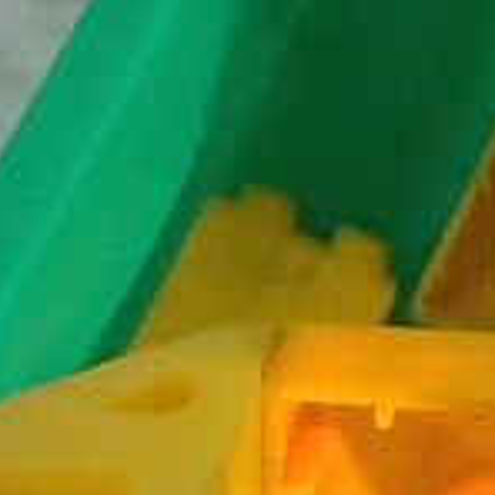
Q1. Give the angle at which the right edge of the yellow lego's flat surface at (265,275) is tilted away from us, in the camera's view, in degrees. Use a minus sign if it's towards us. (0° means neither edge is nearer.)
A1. -4

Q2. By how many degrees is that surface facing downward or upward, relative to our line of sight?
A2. 6° up.

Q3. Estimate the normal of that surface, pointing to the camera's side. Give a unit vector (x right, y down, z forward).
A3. [-0.09, -0.13, -0.99]

